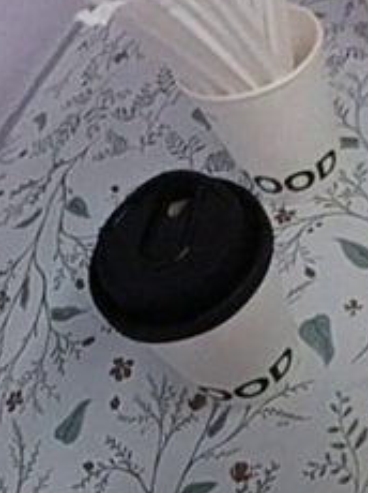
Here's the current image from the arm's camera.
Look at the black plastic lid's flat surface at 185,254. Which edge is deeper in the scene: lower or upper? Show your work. Normal (right, down, forward): [-0.38, -0.53, -0.76]
Result: the upper edge
